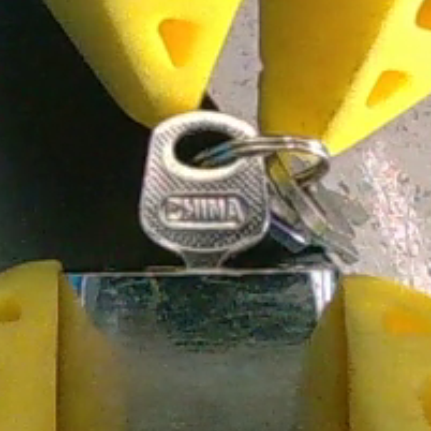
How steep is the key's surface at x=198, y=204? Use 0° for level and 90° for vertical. 15 degrees.
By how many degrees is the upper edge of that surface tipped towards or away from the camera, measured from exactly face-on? Away by 10 degrees.
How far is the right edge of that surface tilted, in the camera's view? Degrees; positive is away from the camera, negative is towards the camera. -2
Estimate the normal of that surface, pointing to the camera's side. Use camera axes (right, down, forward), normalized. (-0.02, -0.16, -0.99)
